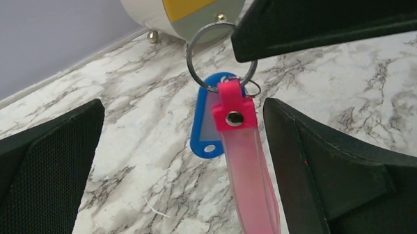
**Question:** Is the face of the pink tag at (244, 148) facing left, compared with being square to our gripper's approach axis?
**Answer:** yes

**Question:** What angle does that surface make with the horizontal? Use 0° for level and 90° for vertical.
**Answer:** 75 deg

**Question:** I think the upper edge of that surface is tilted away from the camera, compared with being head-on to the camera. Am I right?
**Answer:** no

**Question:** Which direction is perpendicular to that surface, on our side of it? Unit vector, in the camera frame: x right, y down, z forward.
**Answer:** [-0.08, 0.49, -0.87]

